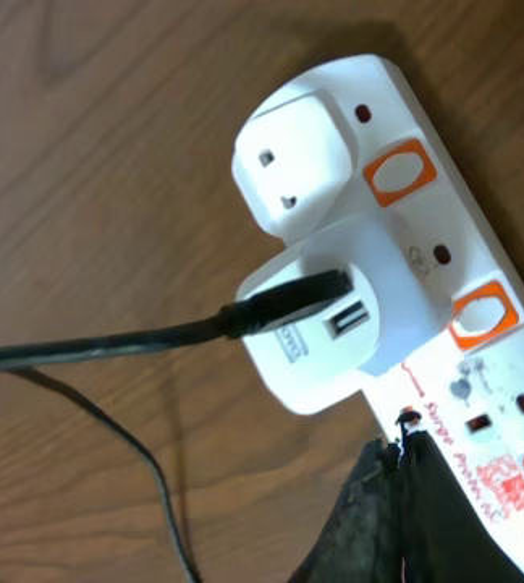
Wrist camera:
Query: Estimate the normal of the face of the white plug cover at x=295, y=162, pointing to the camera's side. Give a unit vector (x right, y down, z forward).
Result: (-0.65, 0.20, -0.74)
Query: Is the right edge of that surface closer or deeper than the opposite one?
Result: Closer
